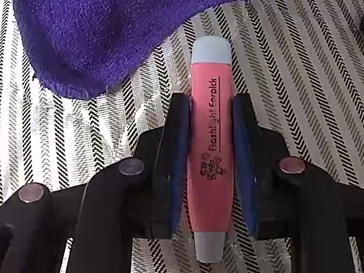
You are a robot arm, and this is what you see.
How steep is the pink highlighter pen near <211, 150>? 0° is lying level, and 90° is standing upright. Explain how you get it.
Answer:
Ends: lower <207, 262>; upper <214, 36>
Axis, upper to lower (right, down, forward): [-0.06, 0.99, -0.16]
Up: [-0.07, -0.23, -0.97]
Result: 4°
